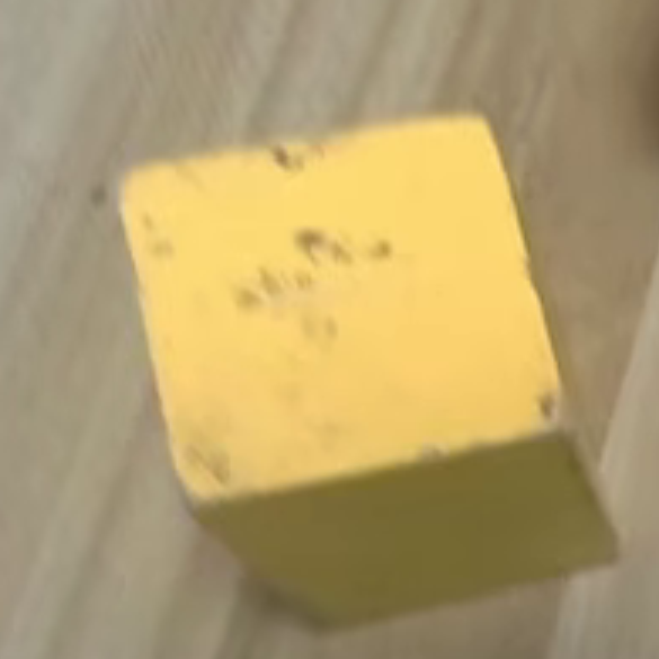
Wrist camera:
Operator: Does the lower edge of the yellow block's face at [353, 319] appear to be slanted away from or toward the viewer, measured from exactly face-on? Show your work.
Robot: Normal (right, down, forward): x=-0.26, y=-0.51, z=-0.82
Result: Toward
